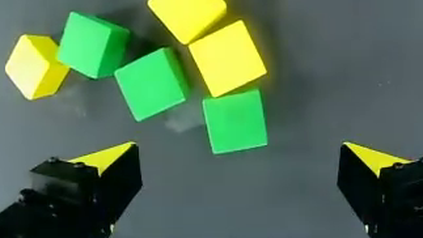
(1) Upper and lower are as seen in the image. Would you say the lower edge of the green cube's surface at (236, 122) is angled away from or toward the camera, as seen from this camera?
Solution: Away from the camera
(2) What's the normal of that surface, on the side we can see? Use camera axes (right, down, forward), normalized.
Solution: x=-0.12, y=0.25, z=-0.96
